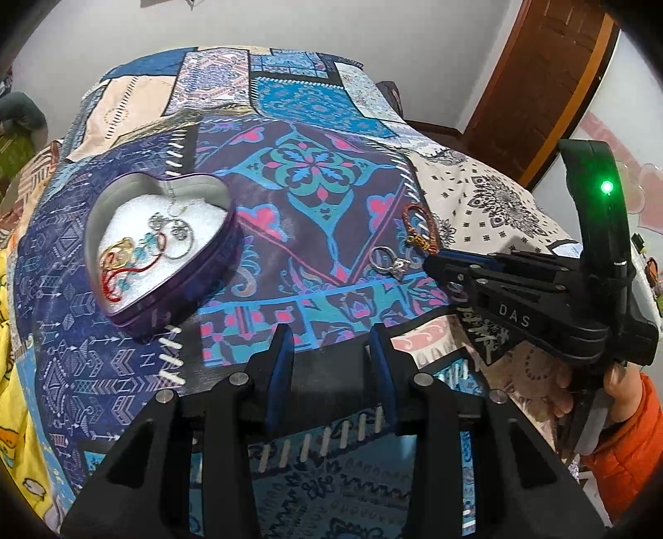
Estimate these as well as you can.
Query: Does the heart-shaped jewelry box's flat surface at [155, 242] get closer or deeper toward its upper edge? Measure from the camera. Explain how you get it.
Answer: Normal (right, down, forward): [0.17, -0.53, -0.83]
Result: Deeper.
